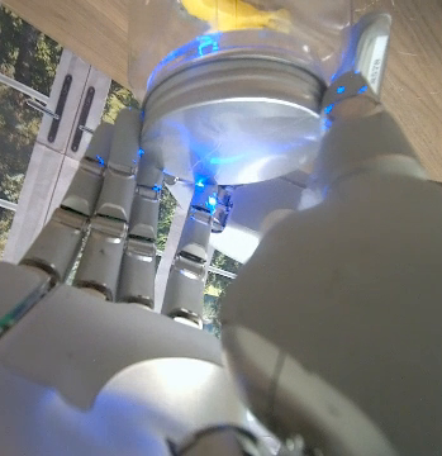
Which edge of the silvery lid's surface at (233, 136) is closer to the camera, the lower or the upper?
upper

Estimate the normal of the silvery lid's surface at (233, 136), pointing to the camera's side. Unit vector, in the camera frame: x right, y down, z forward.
[-0.01, 0.91, -0.40]

